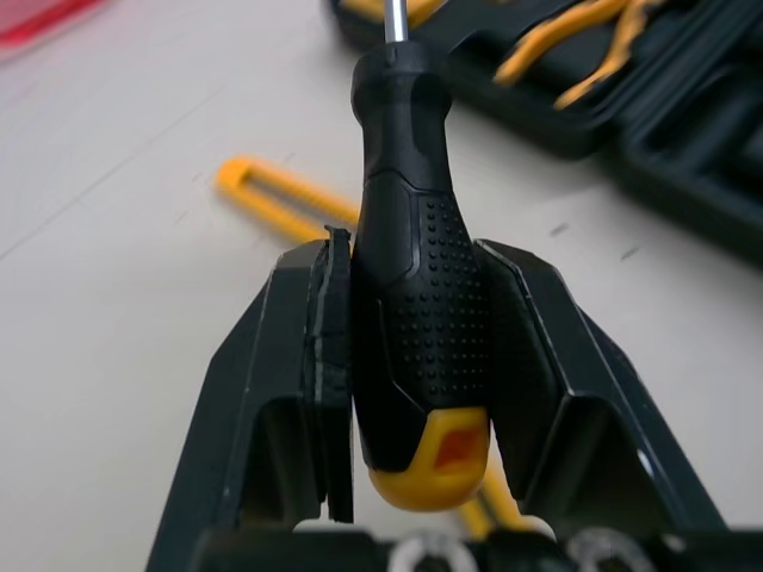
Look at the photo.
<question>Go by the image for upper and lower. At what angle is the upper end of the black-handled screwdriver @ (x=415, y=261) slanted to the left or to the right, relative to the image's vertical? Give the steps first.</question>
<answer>Ends: upper (x=385, y=0); lower (x=442, y=510)
Result: 6° left</answer>
